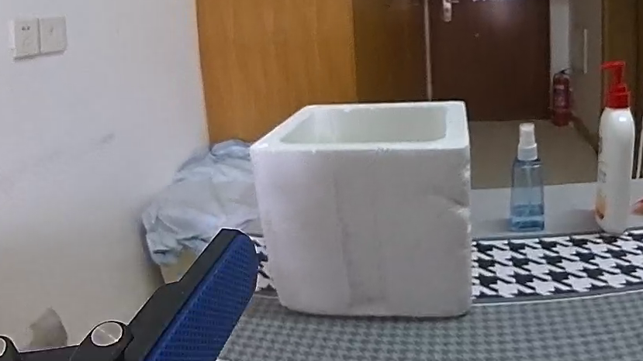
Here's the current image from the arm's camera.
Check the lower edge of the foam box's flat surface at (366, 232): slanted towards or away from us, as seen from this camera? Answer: Away.
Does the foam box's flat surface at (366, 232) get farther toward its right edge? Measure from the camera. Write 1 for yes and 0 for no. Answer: 0
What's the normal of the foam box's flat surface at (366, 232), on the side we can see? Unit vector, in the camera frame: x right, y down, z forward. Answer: [-0.25, 0.36, -0.90]
